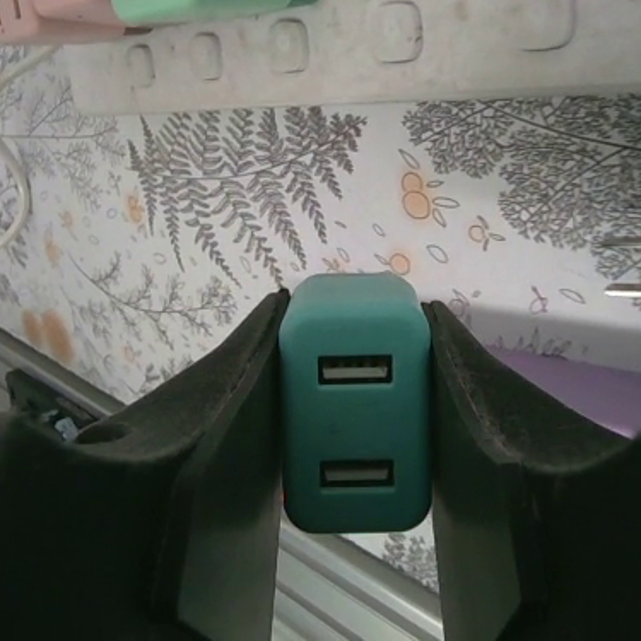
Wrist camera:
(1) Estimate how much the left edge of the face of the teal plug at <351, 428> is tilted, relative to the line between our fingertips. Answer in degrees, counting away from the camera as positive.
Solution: 0
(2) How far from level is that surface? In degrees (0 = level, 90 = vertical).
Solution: 42 deg
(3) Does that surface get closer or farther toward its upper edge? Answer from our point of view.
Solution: closer
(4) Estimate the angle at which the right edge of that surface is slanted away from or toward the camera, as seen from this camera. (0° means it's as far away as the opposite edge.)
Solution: 1 deg toward
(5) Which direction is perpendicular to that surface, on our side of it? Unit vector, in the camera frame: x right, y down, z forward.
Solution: (-0.07, 0.19, -0.98)
